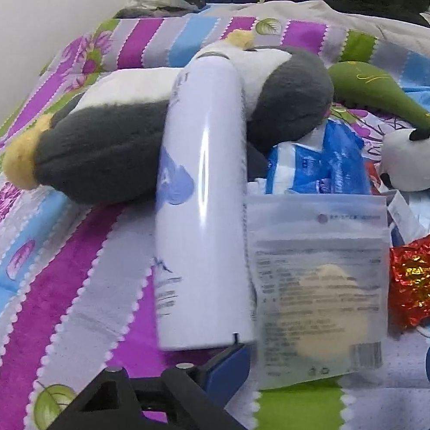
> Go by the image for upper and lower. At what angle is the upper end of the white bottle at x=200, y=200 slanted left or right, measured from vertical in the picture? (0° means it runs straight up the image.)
Right by 1°
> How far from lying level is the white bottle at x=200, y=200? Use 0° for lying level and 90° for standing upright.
22°
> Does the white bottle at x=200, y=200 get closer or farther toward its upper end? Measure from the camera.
Farther
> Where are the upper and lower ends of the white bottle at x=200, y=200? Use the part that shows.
x=211, y=53 and x=209, y=348
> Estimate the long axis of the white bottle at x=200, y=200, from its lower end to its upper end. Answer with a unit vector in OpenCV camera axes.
[-0.04, -0.91, 0.42]
